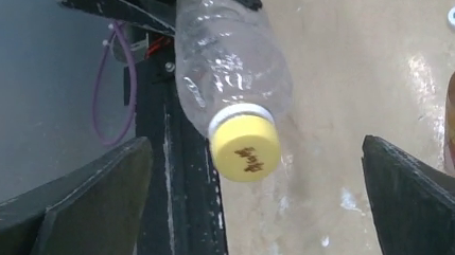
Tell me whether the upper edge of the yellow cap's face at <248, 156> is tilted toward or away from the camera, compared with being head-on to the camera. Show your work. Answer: Normal (right, down, forward): [0.08, 0.59, -0.81]
Result: Toward
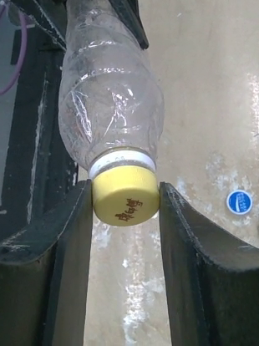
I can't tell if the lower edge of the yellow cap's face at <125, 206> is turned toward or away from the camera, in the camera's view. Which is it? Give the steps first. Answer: Normal (right, down, forward): [0.12, 0.70, -0.70]
Result: Away
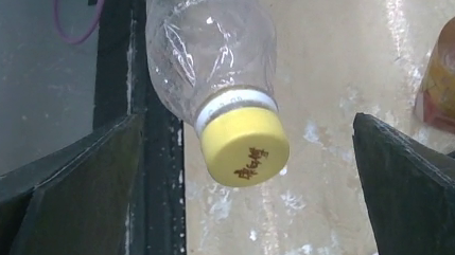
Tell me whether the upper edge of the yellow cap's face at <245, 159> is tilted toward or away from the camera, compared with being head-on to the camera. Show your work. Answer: Normal (right, down, forward): [0.19, 0.67, -0.72]
Result: Toward
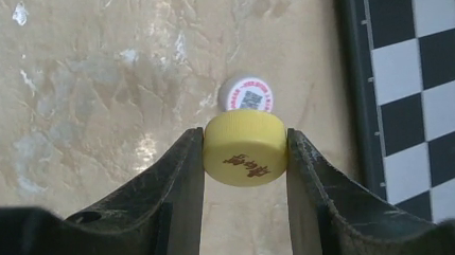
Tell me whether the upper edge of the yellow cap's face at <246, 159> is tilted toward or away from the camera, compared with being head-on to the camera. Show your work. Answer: Normal (right, down, forward): [-0.05, 0.79, -0.61]
Result: Toward
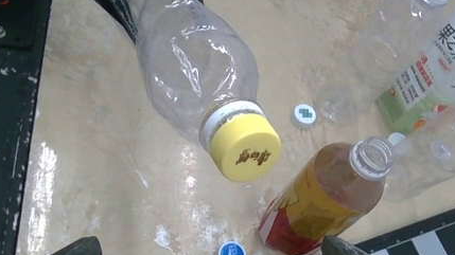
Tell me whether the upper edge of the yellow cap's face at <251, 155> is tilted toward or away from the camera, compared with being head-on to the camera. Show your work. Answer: Normal (right, down, forward): [0.37, 0.52, -0.77]
Result: Toward
